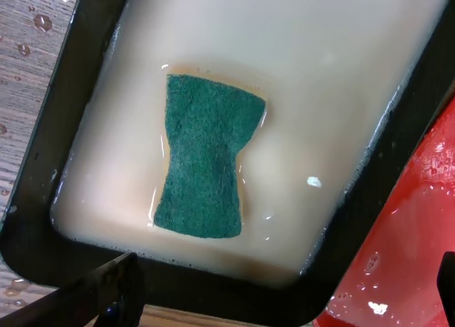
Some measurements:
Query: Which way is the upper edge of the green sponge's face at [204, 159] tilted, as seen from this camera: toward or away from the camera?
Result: Toward the camera.
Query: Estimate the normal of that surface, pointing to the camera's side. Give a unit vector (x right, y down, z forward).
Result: [0.04, 0.28, -0.96]
